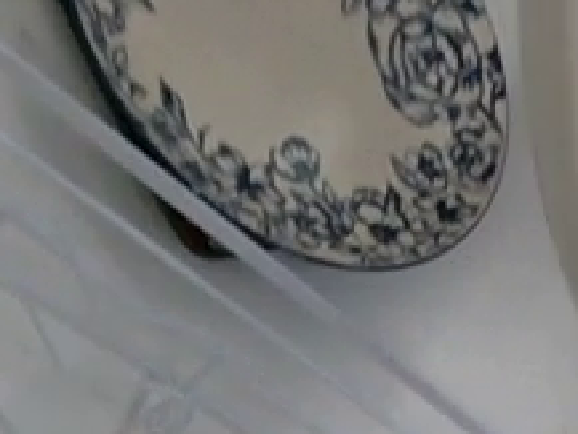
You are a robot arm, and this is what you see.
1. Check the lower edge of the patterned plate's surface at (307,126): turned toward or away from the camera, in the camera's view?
toward the camera
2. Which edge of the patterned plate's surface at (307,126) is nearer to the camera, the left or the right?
the left edge
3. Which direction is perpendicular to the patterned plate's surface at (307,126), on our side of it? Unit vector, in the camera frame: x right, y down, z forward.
[0.44, -0.36, -0.83]
